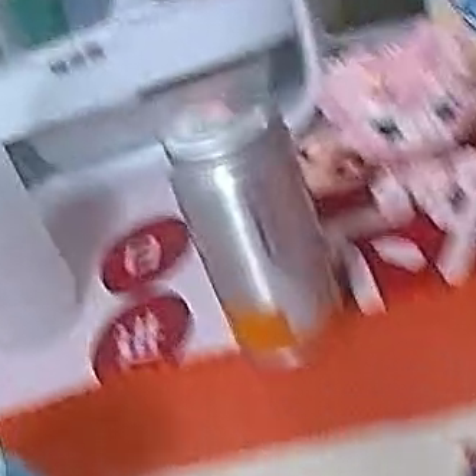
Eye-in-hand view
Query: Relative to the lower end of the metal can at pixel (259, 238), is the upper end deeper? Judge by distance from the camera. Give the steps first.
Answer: Ends: upper (219, 116); lower (303, 360)
Axis, lower to upper (right, down, forward): [-0.32, -0.83, -0.45]
Result: No.
